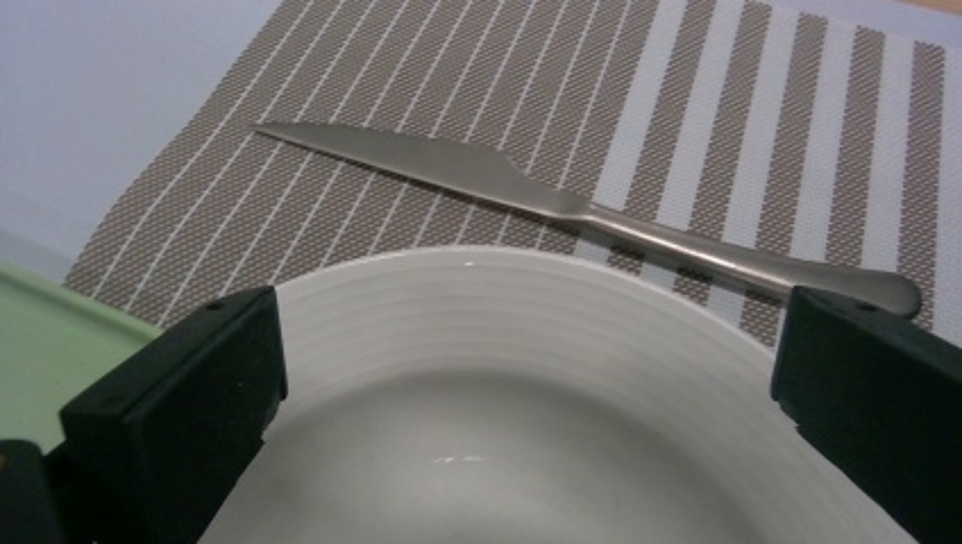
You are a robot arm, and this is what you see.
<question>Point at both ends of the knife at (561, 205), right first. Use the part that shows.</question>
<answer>(914, 319) and (258, 109)</answer>
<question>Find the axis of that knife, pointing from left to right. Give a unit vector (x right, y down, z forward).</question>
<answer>x=0.94, y=0.33, z=-0.13</answer>
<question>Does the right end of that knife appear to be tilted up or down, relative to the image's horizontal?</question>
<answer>Down</answer>
